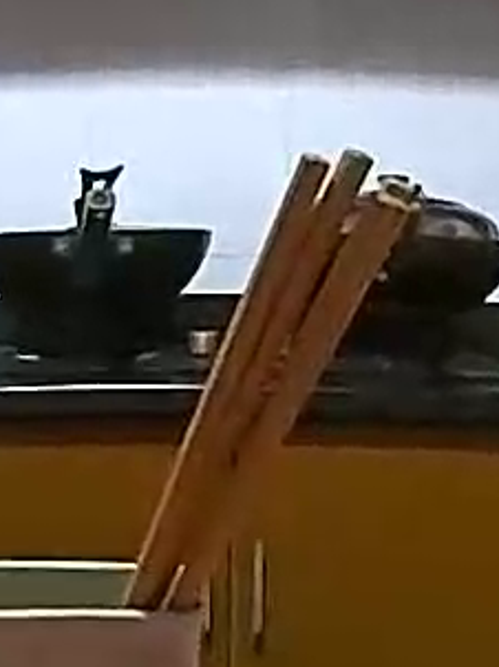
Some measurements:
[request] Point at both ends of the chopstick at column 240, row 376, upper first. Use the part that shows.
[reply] column 343, row 144 and column 141, row 611
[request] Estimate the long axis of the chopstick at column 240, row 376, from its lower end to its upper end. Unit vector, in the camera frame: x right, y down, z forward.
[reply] x=0.37, y=-0.88, z=-0.28
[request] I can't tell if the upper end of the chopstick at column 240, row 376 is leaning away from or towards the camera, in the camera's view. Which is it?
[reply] towards
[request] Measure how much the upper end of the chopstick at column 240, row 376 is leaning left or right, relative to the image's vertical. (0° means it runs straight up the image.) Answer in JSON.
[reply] {"direction": "right", "degrees": 23}
